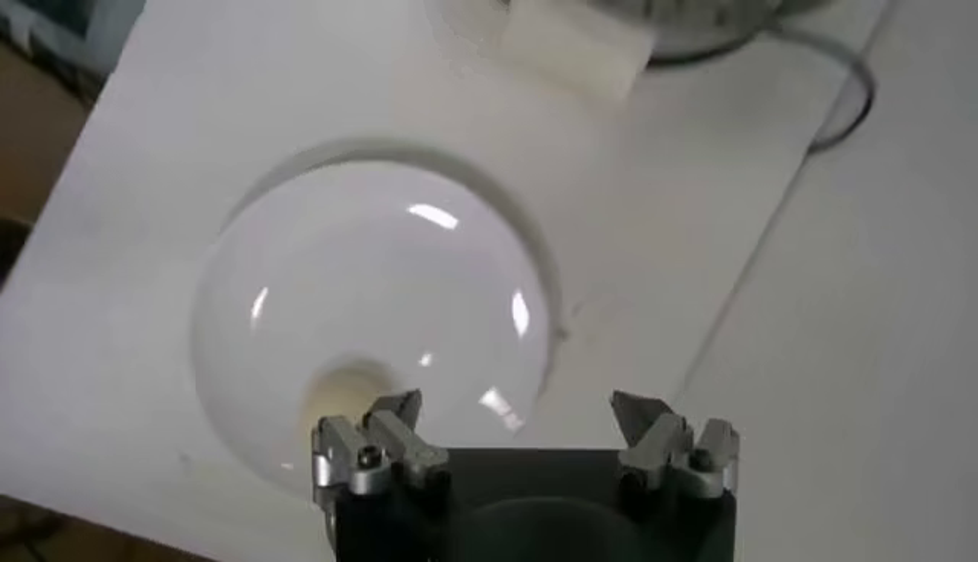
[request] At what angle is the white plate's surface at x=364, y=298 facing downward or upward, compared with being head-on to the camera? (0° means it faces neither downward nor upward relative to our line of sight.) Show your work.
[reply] Normal (right, down, forward): [0.17, 0.16, -0.97]
Result: 11 degrees down
